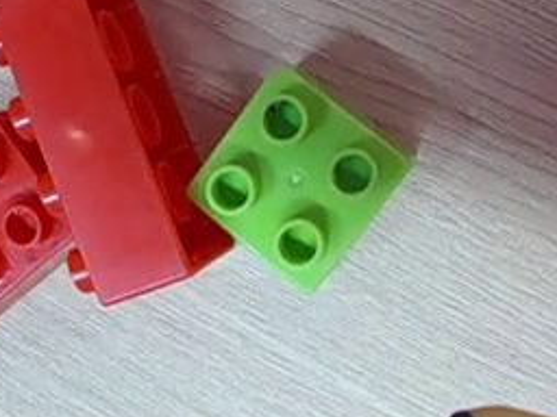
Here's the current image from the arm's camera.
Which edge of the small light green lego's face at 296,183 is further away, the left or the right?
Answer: The left edge
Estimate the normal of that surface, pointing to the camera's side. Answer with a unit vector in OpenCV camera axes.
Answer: (-0.21, 0.11, -0.97)
